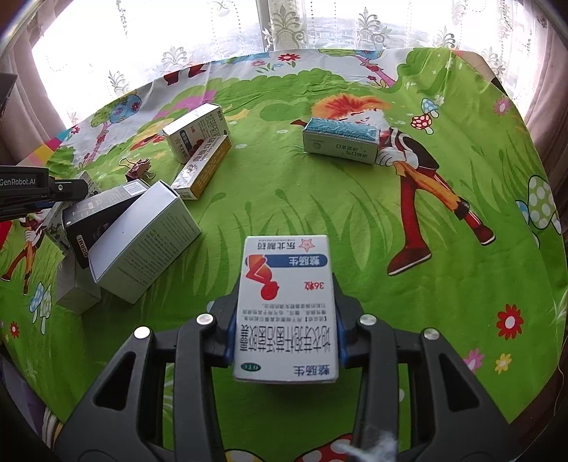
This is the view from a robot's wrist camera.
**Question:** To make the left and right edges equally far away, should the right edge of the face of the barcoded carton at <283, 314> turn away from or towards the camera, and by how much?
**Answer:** Turn it 5° away from the camera

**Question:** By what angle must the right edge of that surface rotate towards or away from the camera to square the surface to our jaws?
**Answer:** Turn it 5° away from the camera

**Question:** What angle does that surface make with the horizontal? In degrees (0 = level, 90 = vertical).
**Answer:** 2°

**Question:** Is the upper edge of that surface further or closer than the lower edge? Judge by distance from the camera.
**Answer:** Further

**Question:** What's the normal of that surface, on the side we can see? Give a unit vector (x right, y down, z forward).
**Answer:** [-0.09, -0.56, -0.82]

